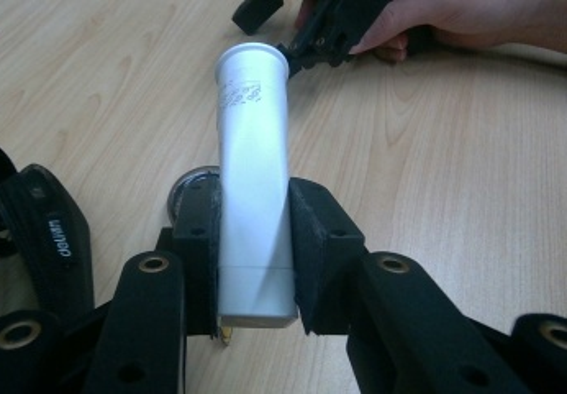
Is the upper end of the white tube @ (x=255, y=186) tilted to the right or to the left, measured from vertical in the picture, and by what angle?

Left by 1°.

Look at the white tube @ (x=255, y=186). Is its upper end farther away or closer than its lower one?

Farther away.

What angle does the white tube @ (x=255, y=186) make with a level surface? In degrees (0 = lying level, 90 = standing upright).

7°.

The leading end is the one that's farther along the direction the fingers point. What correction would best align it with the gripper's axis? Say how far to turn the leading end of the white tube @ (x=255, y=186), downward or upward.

Turn it down by 48°.

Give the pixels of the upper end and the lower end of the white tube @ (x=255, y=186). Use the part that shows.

(x=253, y=43) and (x=256, y=327)

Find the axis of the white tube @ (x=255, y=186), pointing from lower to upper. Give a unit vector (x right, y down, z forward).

(-0.04, -0.91, 0.42)

